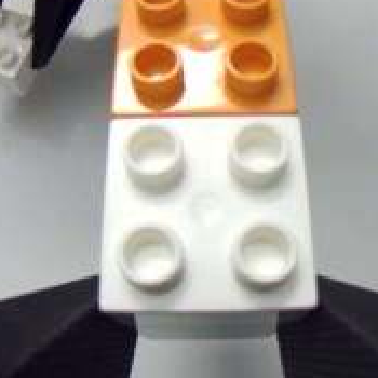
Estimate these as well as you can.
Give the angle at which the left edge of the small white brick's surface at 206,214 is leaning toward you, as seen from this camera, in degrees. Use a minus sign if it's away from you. -1
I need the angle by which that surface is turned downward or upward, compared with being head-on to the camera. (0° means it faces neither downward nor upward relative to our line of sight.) Upward by 22°.
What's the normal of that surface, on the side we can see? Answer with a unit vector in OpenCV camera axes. (-0.04, -0.42, -0.91)
